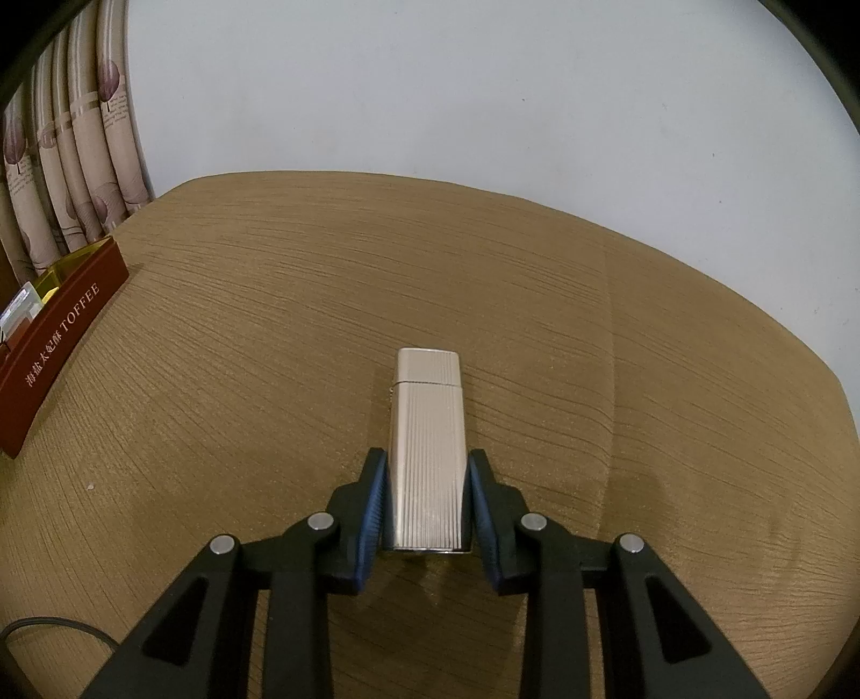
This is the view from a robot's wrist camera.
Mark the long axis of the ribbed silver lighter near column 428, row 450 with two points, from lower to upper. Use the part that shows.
column 428, row 553 and column 428, row 347
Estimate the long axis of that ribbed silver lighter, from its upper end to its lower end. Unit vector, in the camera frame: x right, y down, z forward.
(0.00, 0.75, -0.66)
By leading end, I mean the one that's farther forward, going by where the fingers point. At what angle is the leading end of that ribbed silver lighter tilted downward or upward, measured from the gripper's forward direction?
37 degrees up
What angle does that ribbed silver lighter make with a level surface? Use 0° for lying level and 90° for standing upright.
2 degrees
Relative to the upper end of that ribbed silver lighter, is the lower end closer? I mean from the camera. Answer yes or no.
yes
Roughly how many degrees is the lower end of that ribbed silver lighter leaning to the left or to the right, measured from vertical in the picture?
0 degrees
